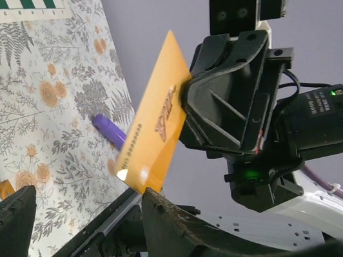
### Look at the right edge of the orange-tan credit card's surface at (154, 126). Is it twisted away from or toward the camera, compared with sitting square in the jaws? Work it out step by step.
Normal (right, down, forward): [0.90, 0.08, -0.42]
Line between the fingertips: [0.96, 0.02, 0.28]
Result: away from the camera

